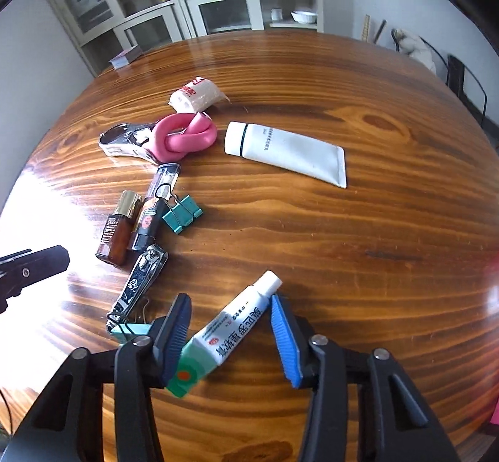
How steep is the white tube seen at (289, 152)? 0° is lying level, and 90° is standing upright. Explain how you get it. Ends: right (351, 172); left (224, 137)
Axis, left to right (right, down, forward): [0.97, 0.21, 0.08]
Up: [-0.09, -0.42, -0.90]
Result: 15 deg.
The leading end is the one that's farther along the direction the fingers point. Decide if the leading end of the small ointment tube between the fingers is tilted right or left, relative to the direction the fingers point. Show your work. Ends: upper (274, 273); lower (168, 390)
Axis, lower to upper (right, down, forward): [0.60, -0.62, 0.50]
Fingers: [-0.09, -0.20, 0.97]
Result: Right.
